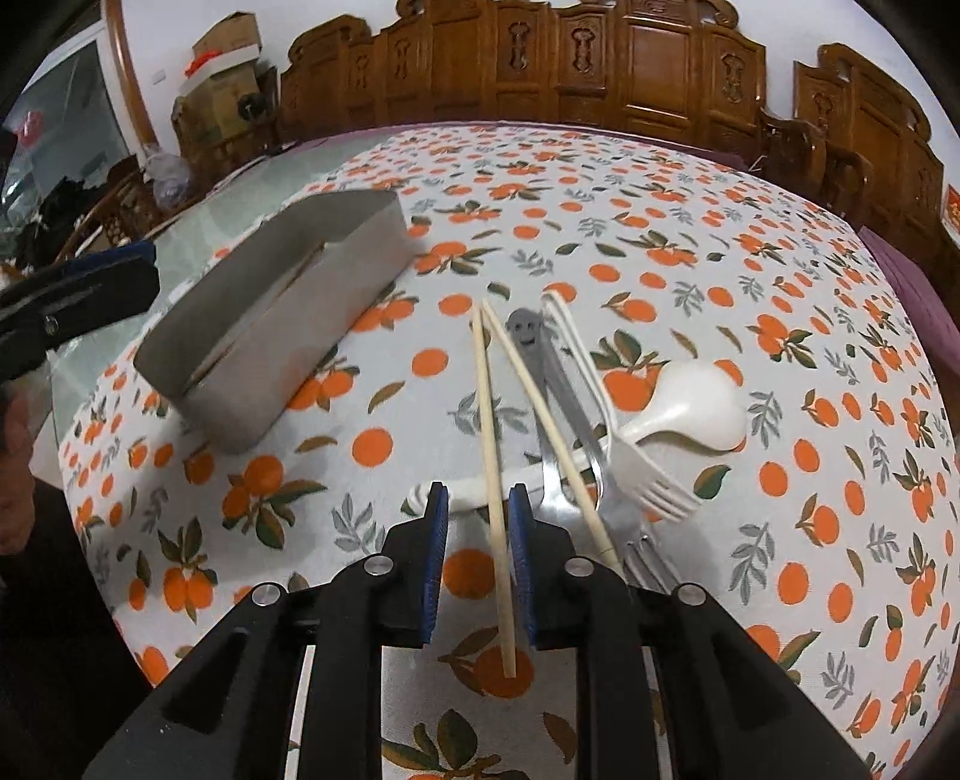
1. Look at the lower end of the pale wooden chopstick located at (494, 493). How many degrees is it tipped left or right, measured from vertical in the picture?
6° right.
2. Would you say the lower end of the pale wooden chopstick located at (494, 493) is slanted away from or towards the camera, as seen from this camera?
Towards.
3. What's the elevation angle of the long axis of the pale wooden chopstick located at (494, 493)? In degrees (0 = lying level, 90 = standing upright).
1°.
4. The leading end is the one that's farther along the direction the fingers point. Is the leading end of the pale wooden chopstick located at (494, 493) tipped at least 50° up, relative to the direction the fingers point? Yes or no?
No.
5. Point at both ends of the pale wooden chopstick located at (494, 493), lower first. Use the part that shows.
(511, 677) and (474, 305)
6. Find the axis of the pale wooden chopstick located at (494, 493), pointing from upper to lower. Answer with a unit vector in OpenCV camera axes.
[0.08, 0.79, -0.61]
